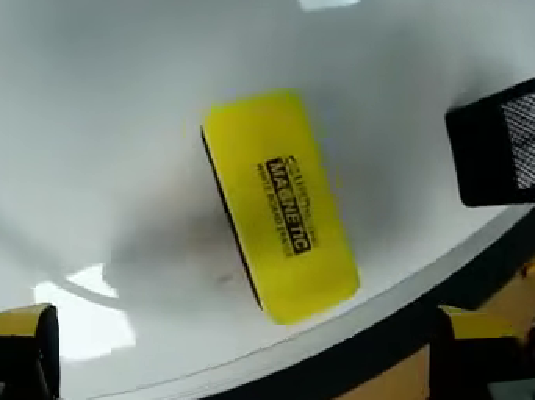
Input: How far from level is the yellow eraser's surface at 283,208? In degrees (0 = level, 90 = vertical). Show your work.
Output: Normal (right, down, forward): x=0.15, y=0.00, z=-0.99
Up: x=0.22, y=-0.03, z=-0.97
Result: 4 deg.
